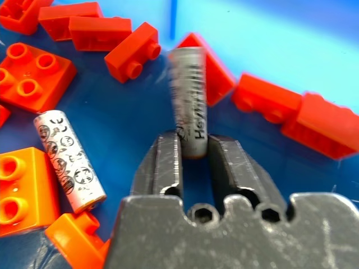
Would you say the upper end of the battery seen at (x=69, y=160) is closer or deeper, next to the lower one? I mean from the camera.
Deeper
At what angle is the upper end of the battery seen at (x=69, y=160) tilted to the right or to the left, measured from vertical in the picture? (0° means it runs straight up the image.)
25° to the left
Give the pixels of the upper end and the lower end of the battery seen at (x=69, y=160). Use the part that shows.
(x=46, y=111) and (x=92, y=208)
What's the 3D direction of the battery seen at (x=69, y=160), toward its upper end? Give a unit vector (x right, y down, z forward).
[-0.53, -0.81, 0.26]
